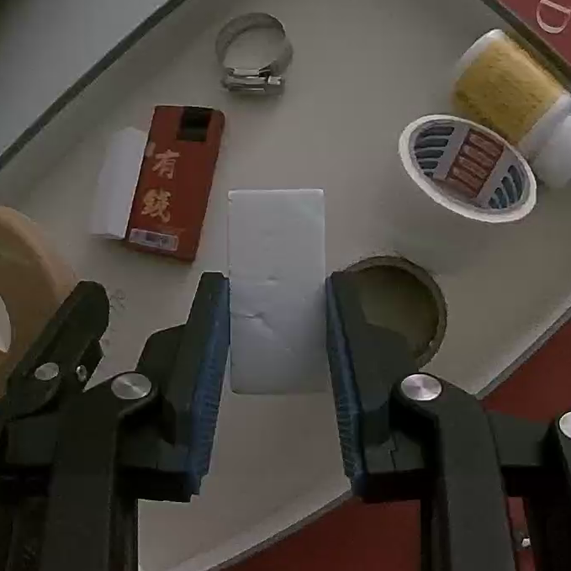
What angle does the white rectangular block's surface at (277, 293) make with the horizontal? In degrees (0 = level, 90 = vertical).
16°
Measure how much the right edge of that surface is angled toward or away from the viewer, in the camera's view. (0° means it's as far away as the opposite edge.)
1° away
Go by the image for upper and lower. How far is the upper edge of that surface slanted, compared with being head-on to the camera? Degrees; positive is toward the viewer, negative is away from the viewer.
6
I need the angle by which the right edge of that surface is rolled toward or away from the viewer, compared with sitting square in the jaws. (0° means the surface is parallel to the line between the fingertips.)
1° away
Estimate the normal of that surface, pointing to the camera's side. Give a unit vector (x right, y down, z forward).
x=0.04, y=0.08, z=-1.00
